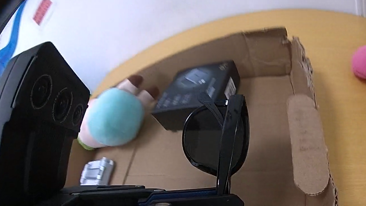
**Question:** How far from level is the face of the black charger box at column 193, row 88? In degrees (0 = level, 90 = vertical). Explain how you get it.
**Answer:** Normal (right, down, forward): x=-0.49, y=-0.69, z=-0.53
Up: x=-0.44, y=-0.69, z=-0.58
Result: 4°

